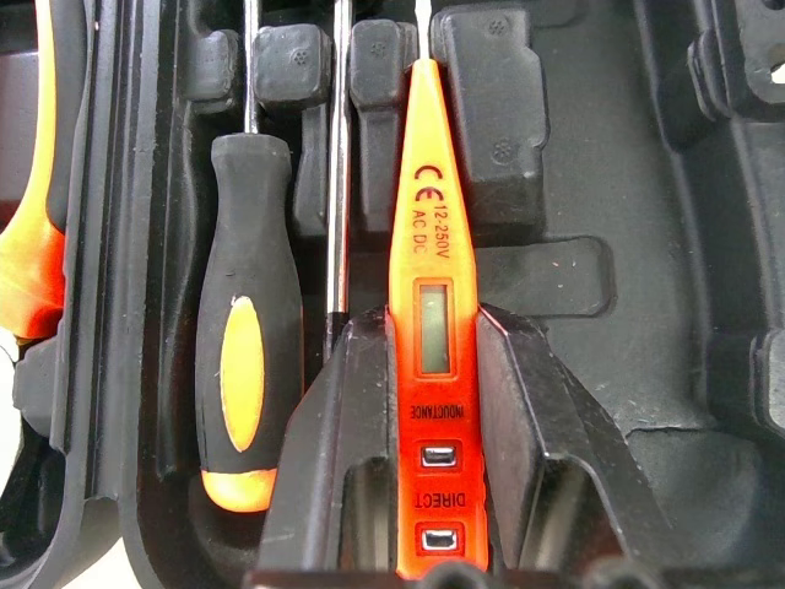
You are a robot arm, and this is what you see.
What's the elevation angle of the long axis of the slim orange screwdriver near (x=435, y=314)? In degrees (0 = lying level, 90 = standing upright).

2 degrees

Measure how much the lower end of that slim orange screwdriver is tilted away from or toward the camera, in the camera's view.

8 degrees toward

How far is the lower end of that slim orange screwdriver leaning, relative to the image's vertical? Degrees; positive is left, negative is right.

-2

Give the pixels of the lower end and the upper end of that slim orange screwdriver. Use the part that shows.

(x=446, y=579) and (x=424, y=59)

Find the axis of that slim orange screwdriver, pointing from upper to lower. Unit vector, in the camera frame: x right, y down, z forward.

(0.03, 0.99, -0.15)

